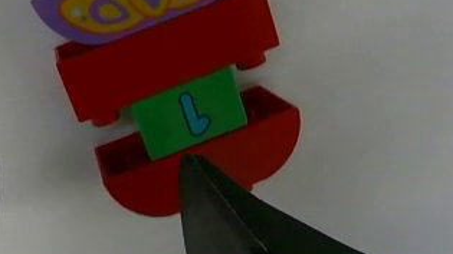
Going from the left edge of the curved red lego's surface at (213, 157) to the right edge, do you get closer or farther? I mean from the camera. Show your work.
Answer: Normal (right, down, forward): [0.32, 0.33, -0.89]
Result: farther
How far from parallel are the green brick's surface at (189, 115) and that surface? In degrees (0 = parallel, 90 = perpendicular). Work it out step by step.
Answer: Normal (right, down, forward): [0.29, 0.29, -0.92]
Other normal: [0.32, 0.33, -0.89]
Result: 3°
